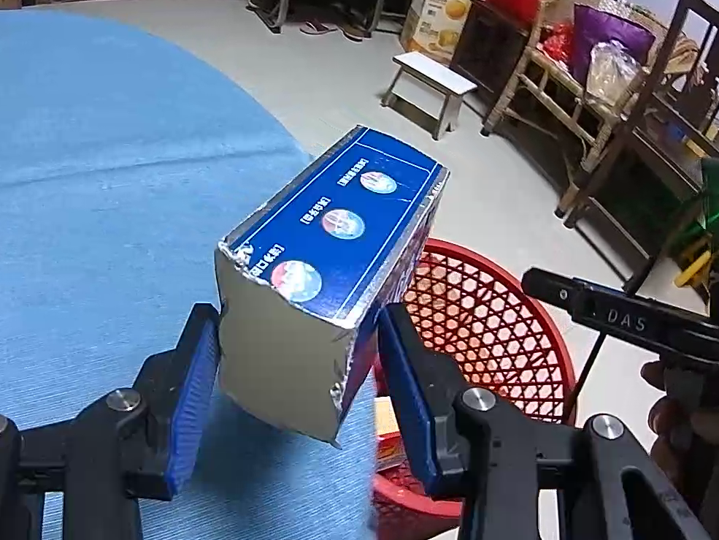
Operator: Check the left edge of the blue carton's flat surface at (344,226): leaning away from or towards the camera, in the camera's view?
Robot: Towards.
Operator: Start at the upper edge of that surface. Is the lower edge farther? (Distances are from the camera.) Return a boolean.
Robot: False
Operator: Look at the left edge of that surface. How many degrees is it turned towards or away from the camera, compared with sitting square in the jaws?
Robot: 4° towards.
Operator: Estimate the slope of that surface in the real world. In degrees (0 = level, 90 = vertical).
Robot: 6°.
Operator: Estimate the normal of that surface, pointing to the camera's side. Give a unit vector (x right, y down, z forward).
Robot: (0.19, -0.64, -0.74)
